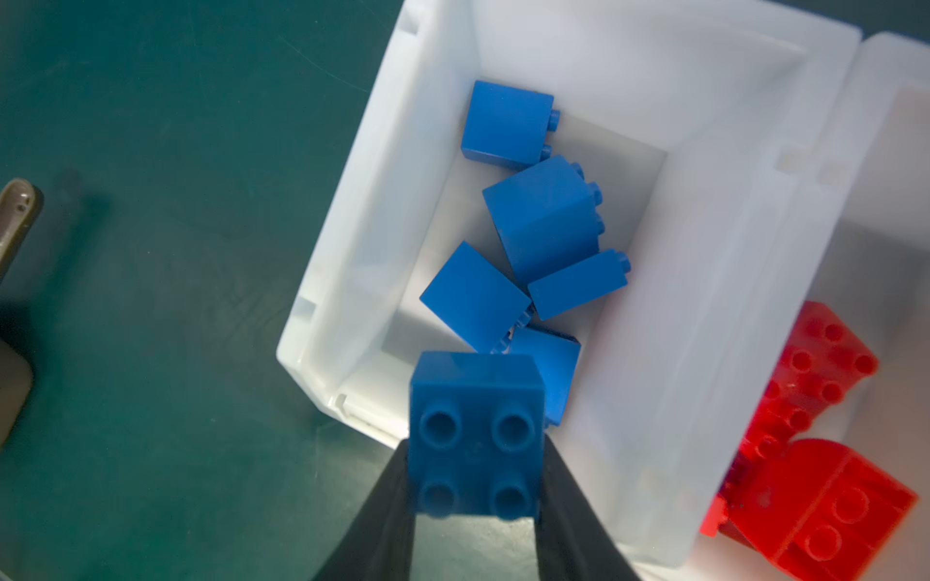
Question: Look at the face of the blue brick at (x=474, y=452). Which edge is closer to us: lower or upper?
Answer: upper

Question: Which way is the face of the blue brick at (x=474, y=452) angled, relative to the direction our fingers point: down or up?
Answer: up

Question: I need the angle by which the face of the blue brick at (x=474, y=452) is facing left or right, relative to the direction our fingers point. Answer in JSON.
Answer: {"direction": "left", "degrees": 2}

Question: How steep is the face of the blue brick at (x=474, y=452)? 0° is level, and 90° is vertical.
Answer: 6°

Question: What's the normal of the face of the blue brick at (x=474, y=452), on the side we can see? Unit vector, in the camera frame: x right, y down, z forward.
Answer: [-0.03, 0.15, -0.99]

